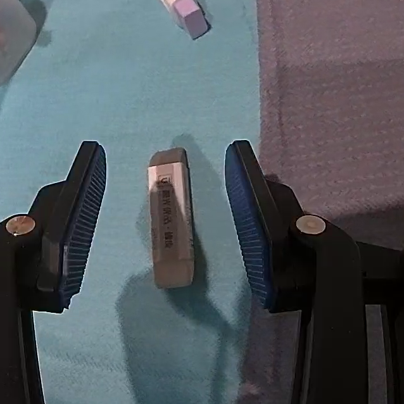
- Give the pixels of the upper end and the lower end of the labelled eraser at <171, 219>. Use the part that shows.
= <167, 148> and <176, 289>
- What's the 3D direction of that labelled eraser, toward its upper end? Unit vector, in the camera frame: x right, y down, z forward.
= x=-0.09, y=-0.96, z=0.26
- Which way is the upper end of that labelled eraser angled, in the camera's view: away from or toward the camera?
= Away
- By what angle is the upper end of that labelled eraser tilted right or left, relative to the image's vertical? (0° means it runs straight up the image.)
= 4 deg left
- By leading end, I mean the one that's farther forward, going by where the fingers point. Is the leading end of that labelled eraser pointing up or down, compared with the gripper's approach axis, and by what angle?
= 38 deg up
